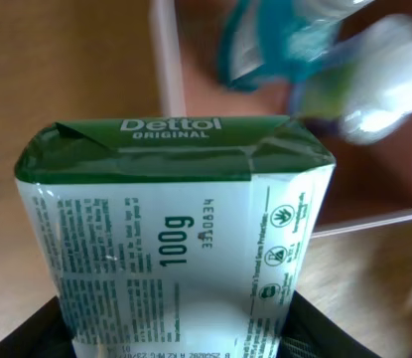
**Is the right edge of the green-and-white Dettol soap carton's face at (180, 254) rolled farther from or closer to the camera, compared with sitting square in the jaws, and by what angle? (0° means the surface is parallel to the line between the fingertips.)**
1 degree farther from the camera

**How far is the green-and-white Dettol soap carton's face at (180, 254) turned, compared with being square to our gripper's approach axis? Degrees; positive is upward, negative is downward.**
-5

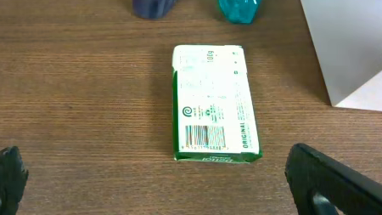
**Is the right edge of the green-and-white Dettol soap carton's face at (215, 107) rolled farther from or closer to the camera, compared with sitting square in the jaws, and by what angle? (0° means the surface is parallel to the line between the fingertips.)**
1 degree closer to the camera

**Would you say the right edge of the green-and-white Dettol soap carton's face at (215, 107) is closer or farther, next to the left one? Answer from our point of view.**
Farther

